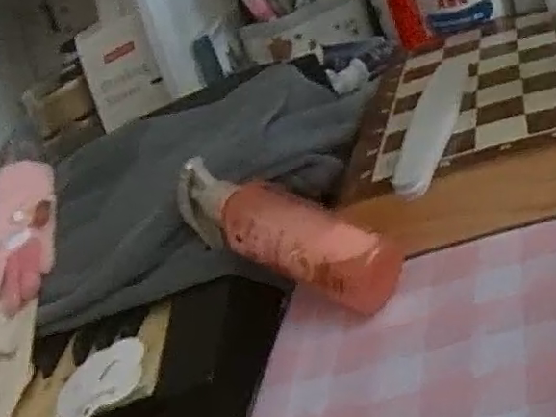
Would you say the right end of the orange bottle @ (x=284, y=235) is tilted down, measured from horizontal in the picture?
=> yes
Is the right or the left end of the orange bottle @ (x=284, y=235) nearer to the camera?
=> the right end
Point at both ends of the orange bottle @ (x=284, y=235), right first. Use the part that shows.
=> (x=396, y=287) and (x=175, y=182)
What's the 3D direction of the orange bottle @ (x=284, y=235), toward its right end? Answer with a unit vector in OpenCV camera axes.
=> [0.70, 0.31, -0.64]
